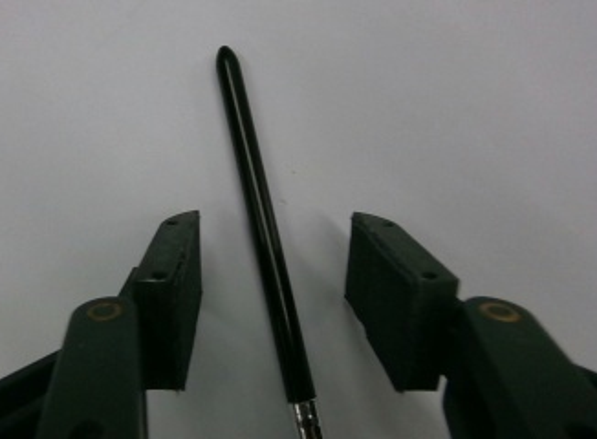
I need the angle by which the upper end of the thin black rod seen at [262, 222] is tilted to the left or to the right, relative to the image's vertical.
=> to the left by 12°
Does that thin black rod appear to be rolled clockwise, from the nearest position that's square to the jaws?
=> no
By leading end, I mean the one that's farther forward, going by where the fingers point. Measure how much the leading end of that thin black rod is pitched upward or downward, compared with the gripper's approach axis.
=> upward by 60°
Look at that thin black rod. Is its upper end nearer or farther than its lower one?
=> farther
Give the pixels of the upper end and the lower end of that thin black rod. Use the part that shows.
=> [224, 46] and [301, 401]
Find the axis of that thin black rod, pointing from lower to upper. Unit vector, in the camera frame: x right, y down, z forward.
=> x=-0.23, y=-0.96, z=0.17
